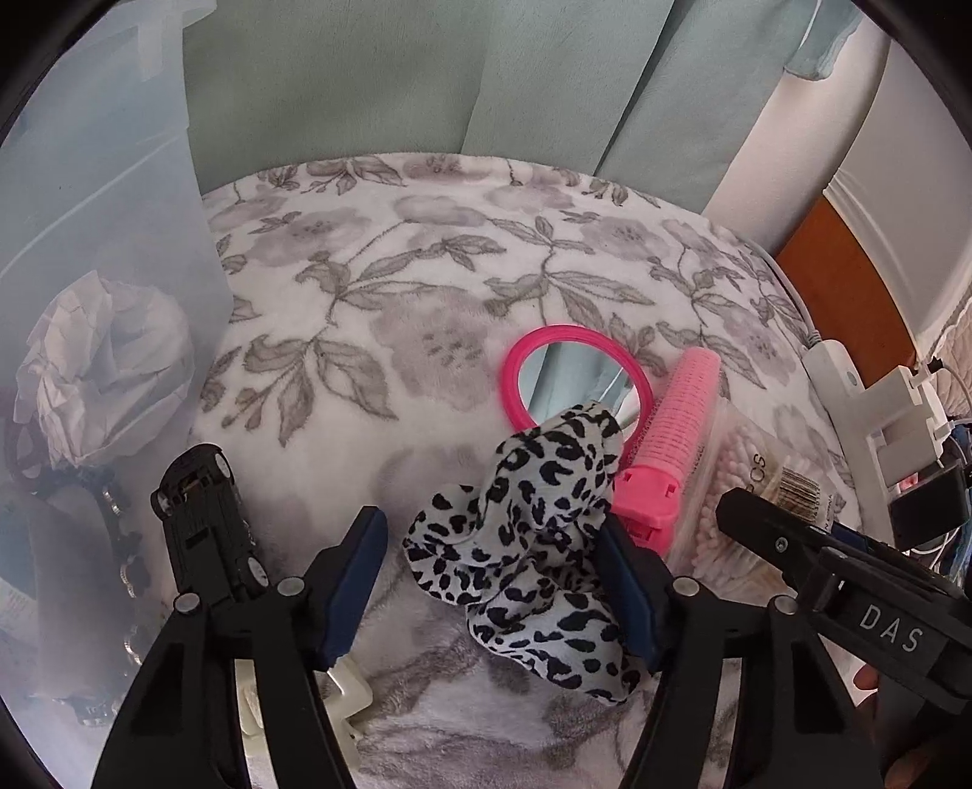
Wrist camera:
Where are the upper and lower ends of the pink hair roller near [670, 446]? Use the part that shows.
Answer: [703, 347] and [628, 541]
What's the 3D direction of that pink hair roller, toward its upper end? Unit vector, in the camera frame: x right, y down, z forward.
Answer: (0.57, -0.63, 0.53)
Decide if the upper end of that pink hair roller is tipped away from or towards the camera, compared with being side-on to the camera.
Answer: Away from the camera
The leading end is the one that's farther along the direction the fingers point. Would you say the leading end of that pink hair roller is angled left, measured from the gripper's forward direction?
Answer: No
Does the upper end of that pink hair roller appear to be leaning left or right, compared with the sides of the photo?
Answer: Right
